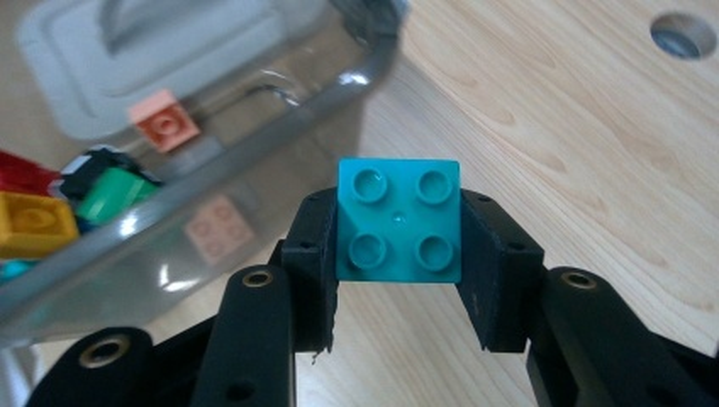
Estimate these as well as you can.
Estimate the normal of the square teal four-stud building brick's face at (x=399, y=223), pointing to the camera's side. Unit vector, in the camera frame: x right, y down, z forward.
(-0.02, -0.11, -0.99)
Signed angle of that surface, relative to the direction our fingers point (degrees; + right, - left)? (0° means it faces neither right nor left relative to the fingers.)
-2
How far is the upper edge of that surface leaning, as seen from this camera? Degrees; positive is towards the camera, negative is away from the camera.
-4
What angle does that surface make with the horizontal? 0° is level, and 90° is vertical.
14 deg
